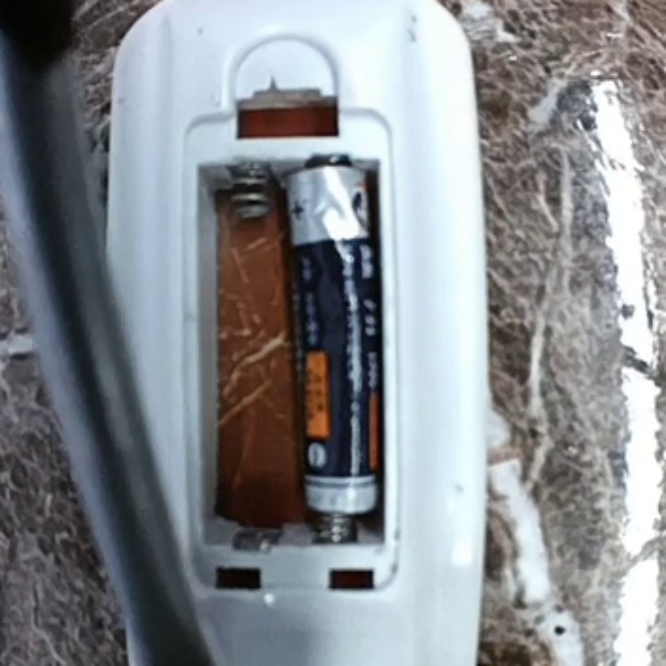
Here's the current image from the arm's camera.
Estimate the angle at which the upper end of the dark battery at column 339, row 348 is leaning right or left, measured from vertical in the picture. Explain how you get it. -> Ends: upper column 329, row 157; lower column 345, row 540
Result: 2 deg left
